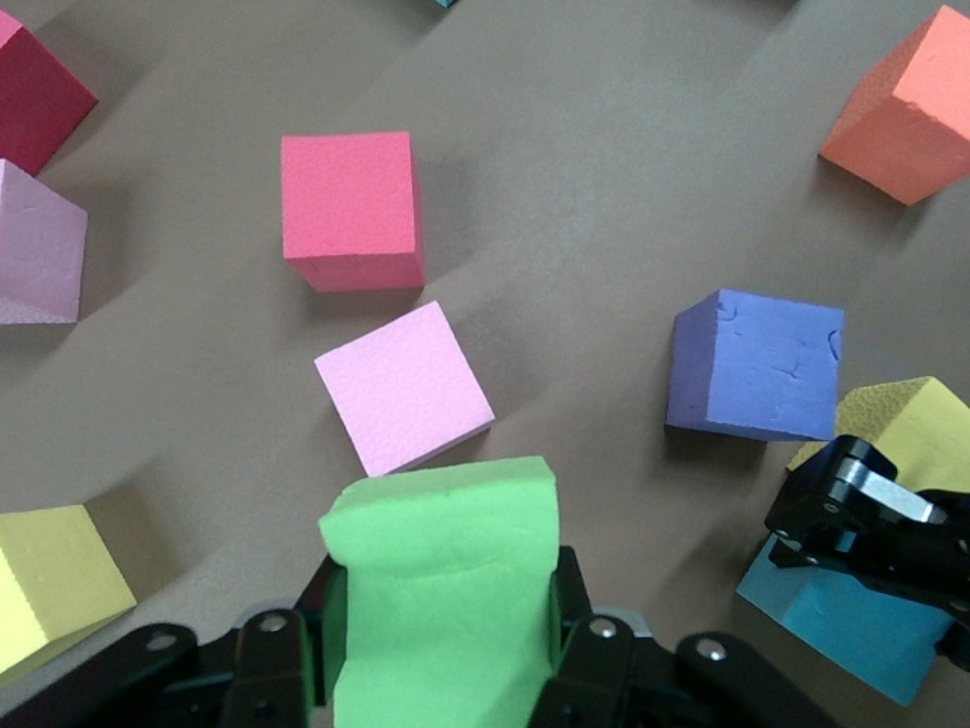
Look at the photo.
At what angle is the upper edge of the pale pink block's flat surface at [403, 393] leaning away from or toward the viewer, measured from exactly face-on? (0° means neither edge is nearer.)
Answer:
away from the viewer by 6°
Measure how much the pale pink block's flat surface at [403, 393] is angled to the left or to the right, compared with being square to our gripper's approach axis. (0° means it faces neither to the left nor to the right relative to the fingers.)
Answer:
to the right by 2°
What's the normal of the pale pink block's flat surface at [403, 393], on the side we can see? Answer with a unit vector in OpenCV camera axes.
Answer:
[0.03, -0.15, -0.99]
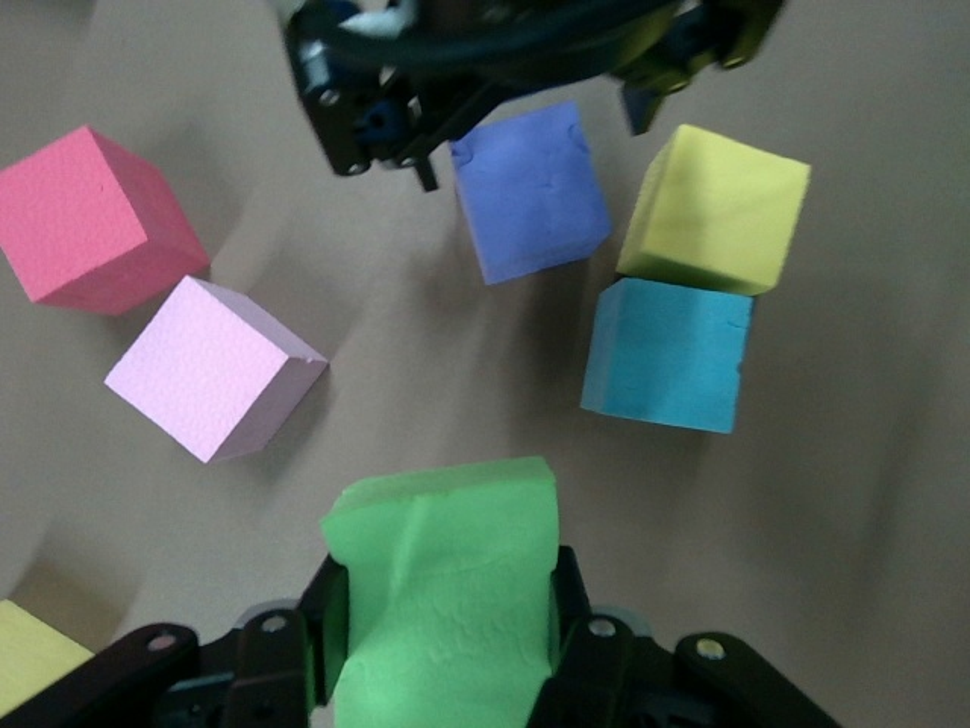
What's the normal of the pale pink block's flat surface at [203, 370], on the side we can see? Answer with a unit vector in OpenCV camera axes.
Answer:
[-0.02, -0.03, -1.00]
